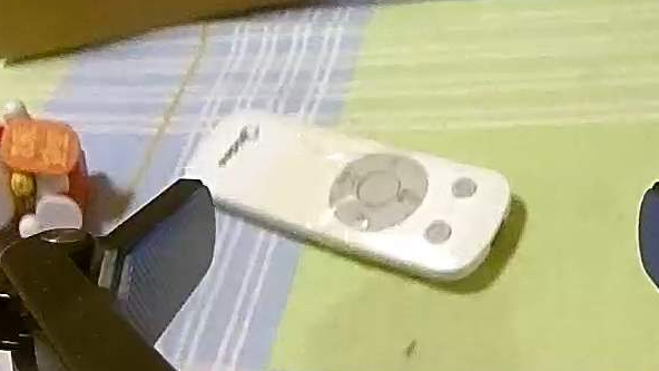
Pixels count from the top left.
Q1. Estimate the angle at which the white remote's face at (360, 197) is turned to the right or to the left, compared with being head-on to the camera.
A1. To the left by 20°.

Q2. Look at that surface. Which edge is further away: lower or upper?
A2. The upper edge.

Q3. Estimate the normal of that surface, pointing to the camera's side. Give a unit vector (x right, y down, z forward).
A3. (-0.31, -0.59, -0.75)

